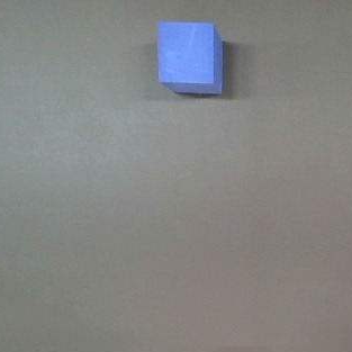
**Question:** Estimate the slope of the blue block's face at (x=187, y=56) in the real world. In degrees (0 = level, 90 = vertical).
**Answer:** 2°

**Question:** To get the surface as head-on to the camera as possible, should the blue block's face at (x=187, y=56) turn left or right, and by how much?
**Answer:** turn it 11° right

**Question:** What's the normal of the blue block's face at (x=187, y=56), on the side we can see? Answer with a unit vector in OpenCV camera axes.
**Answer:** x=-0.23, y=0.03, z=-0.97

